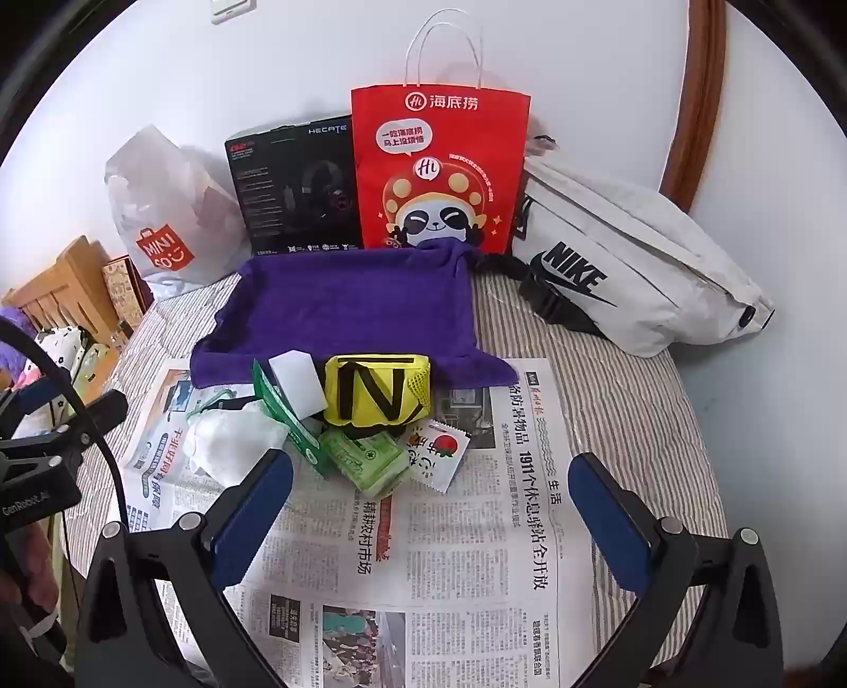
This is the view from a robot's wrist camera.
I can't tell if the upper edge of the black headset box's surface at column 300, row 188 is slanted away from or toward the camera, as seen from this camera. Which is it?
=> toward
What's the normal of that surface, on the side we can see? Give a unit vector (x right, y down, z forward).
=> (-0.04, 0.74, -0.67)
